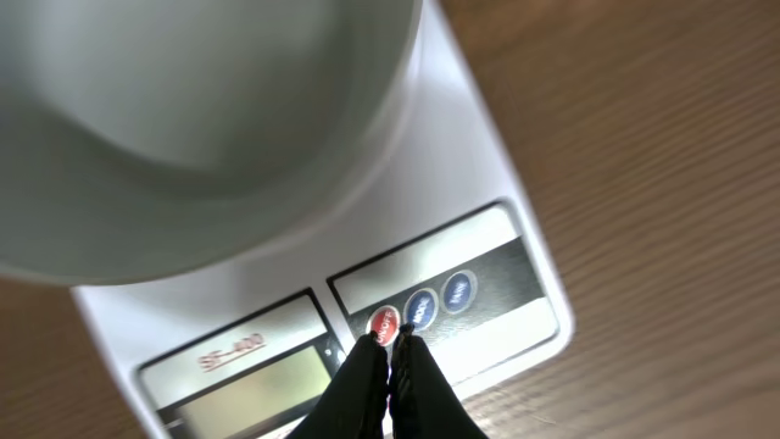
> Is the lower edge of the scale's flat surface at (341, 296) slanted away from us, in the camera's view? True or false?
True.
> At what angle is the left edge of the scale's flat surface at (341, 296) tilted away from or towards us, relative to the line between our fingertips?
3 deg towards.
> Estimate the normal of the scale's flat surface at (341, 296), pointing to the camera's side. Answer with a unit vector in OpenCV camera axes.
x=0.05, y=0.09, z=-0.99
